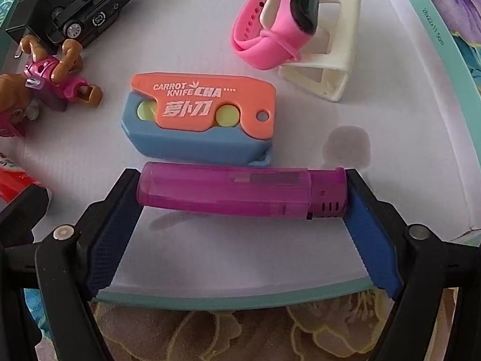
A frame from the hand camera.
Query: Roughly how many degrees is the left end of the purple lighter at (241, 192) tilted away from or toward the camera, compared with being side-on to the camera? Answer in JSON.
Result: {"direction": "away", "degrees": 7}
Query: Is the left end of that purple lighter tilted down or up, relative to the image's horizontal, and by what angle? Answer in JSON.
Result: {"direction": "up", "degrees": 2}
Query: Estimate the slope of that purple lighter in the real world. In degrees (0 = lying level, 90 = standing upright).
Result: 2°
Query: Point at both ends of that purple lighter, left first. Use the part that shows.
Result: (137, 184) and (346, 192)
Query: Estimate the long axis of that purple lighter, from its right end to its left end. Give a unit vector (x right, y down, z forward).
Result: x=-0.99, y=-0.04, z=0.11
